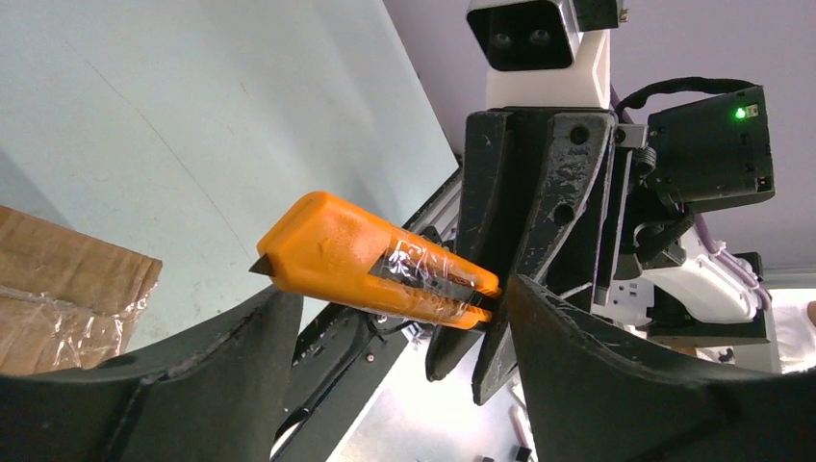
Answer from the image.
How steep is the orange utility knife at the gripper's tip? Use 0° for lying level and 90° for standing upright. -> 8°
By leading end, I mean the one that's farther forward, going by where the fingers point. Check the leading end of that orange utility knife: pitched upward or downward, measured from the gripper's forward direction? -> down
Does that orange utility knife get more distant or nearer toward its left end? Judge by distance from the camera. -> nearer
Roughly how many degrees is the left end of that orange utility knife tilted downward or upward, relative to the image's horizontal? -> up by 18°
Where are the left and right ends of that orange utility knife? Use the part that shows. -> (x=262, y=230) and (x=496, y=304)
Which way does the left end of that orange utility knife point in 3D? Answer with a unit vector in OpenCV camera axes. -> (-0.56, -0.27, -0.78)
